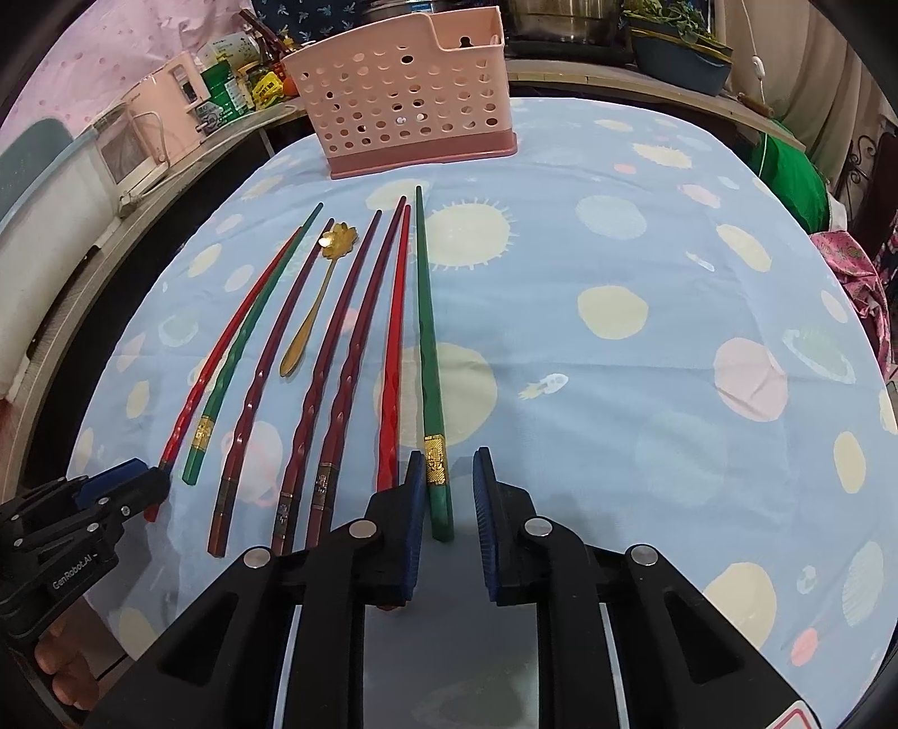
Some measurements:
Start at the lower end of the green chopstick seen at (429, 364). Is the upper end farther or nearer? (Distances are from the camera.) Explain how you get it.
Ends: upper (418, 185); lower (444, 542)
Axis, lower to upper (right, down, forward): (-0.09, -0.82, 0.56)
Result: Farther.
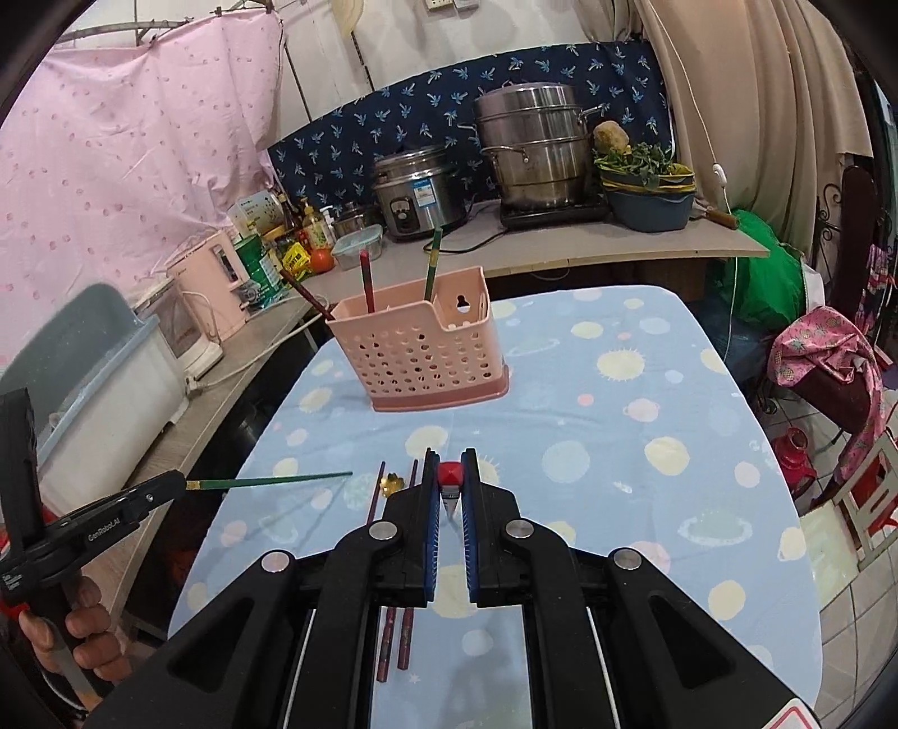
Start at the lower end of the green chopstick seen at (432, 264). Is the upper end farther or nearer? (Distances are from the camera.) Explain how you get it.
Ends: upper (438, 226); lower (427, 301)
Axis, lower to upper (right, down, forward): (0.15, -0.70, -0.70)
Result: Nearer.
